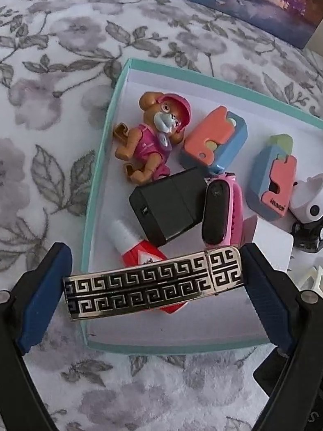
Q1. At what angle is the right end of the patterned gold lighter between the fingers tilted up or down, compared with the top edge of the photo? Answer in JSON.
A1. {"direction": "up", "degrees": 12}

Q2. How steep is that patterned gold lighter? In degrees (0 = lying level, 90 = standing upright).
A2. 10 degrees

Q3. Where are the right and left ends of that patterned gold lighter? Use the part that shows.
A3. (x=242, y=262) and (x=65, y=301)

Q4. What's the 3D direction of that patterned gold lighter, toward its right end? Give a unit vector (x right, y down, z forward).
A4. (0.97, -0.20, 0.13)

